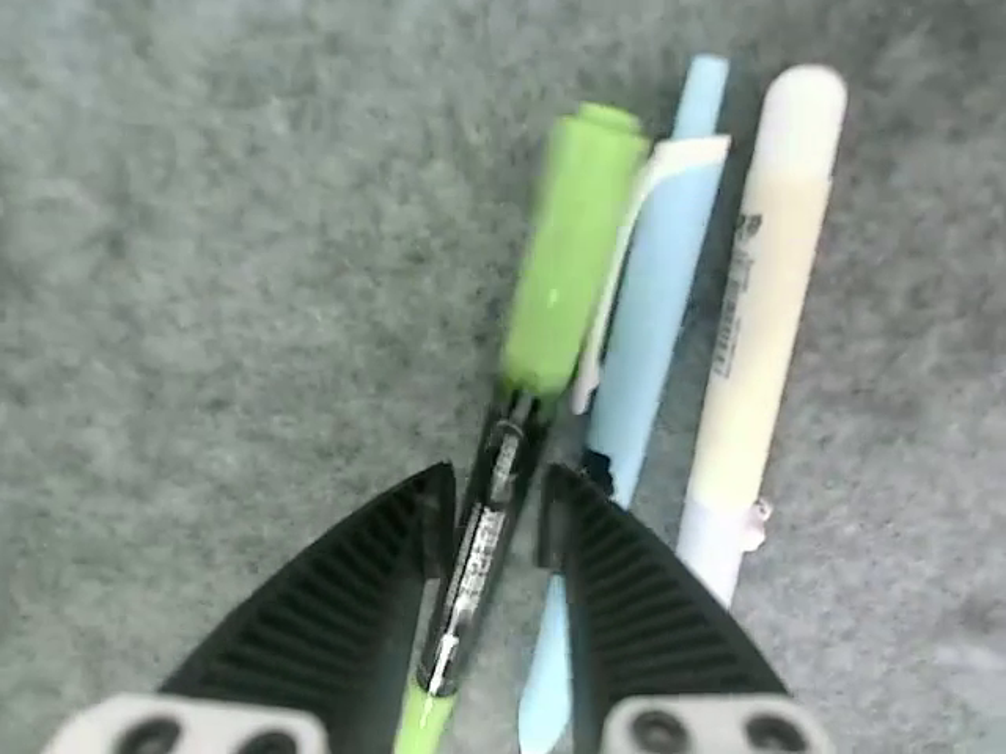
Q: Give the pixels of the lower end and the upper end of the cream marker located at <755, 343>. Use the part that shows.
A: <699, 597> and <817, 66>
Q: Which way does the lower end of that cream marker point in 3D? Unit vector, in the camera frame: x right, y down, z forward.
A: (-0.08, 0.93, 0.37)
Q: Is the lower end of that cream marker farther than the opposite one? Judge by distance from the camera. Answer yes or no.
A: yes
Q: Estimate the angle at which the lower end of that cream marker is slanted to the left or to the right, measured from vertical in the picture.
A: left by 12 deg
